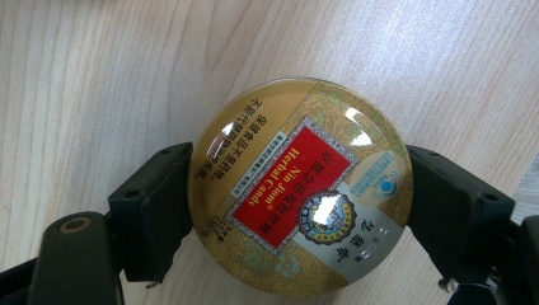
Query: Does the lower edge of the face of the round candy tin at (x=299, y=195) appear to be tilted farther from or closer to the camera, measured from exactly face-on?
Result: Farther from the camera.
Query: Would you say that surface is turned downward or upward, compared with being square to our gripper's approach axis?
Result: Upward.
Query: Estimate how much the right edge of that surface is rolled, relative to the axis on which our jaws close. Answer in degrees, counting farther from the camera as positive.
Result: -2
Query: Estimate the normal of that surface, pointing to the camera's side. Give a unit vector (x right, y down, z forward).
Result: (-0.03, 0.16, -0.99)
